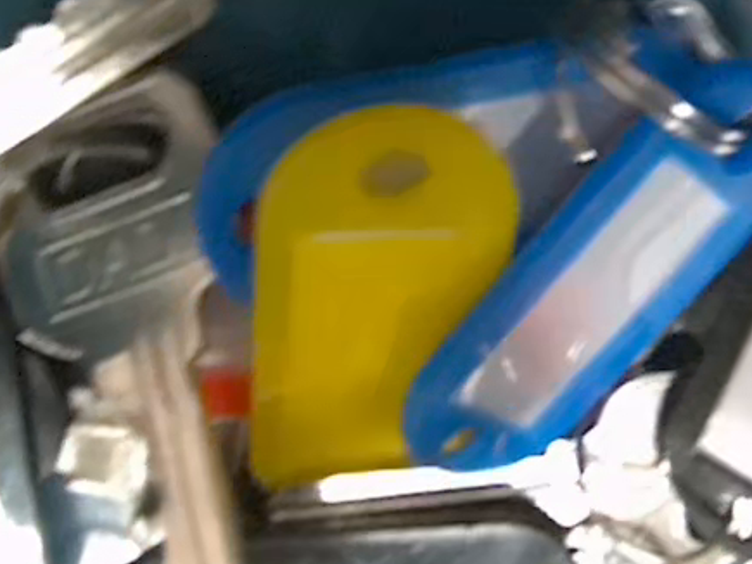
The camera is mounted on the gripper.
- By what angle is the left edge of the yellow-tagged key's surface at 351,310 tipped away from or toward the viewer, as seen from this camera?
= toward by 2 deg
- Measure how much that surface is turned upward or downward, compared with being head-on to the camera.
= down by 39 deg
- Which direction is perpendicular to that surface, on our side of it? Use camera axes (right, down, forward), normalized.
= x=0.05, y=0.62, z=-0.79
